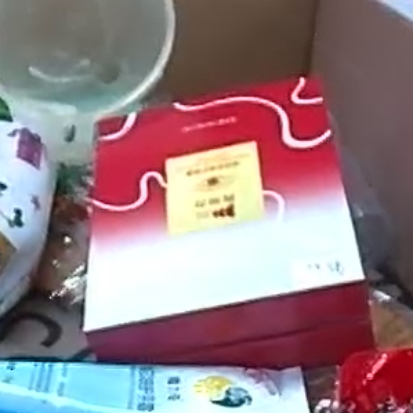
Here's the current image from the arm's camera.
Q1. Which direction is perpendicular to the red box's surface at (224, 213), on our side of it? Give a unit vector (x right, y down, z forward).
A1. x=-0.22, y=-0.77, z=-0.60

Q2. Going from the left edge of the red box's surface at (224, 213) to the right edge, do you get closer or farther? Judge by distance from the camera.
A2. Closer.

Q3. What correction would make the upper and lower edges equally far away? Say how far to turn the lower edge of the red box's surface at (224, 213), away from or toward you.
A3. Turn it 51° away from me.

